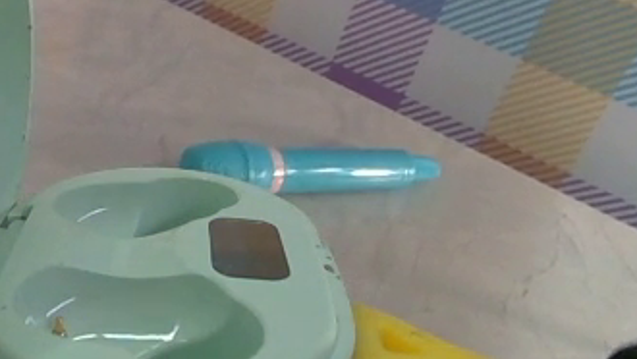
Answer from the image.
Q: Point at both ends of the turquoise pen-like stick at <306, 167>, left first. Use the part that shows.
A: <180, 159> and <440, 175>
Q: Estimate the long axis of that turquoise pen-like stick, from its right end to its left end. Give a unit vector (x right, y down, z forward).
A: [-0.75, -0.03, -0.66]
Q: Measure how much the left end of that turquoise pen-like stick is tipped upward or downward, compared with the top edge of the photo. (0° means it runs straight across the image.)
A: up by 4°
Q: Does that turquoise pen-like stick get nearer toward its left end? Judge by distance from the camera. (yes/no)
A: yes
